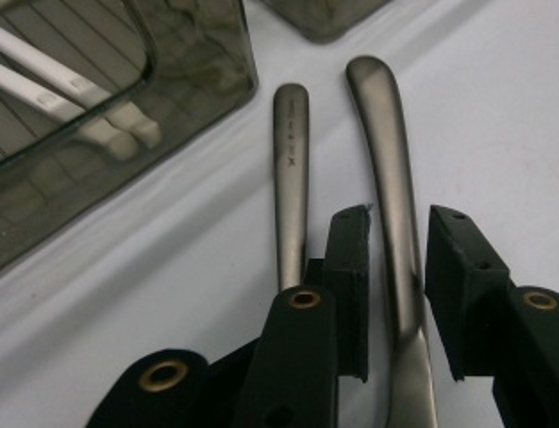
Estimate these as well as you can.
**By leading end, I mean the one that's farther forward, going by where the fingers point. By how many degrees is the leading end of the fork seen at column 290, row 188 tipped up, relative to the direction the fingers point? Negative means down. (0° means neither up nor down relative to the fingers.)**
49

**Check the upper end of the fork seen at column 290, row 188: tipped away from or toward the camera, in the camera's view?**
Away.

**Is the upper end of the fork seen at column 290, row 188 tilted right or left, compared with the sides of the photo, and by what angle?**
Left by 1°.

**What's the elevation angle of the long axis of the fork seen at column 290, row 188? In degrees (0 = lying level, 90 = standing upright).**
0°.

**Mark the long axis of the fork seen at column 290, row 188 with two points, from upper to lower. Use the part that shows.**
column 289, row 84 and column 292, row 289

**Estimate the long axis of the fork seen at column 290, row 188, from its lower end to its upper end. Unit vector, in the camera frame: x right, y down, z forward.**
(0.00, -0.91, 0.41)

